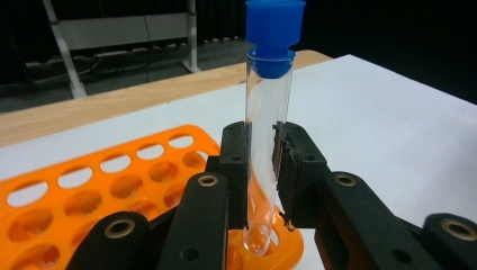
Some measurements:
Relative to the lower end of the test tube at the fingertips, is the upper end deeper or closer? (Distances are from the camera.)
Closer.

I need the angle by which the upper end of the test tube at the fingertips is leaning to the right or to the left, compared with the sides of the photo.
4° right.

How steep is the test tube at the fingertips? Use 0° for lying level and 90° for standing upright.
81°.

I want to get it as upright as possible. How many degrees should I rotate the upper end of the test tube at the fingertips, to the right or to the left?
Turn it 7° right.

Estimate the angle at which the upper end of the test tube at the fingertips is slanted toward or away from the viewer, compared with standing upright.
6° away.

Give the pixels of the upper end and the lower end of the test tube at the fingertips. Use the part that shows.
x=272, y=50 and x=257, y=254

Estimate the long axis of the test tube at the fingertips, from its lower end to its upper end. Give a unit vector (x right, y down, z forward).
[0.00, -0.85, -0.52]

